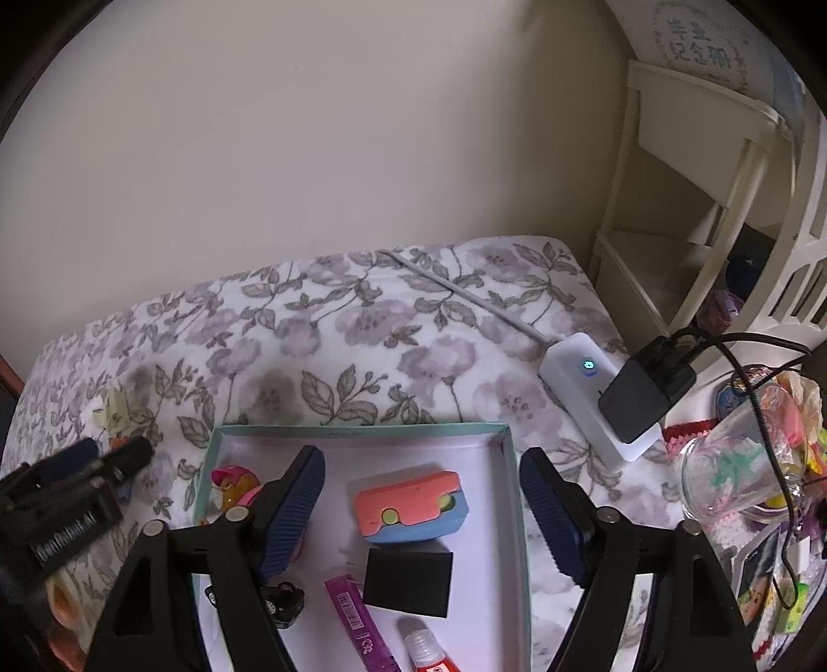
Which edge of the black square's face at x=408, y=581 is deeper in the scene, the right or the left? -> left
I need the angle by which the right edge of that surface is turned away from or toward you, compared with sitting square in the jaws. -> 10° toward
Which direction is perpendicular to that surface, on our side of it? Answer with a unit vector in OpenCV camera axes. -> (-0.18, -0.65, -0.74)
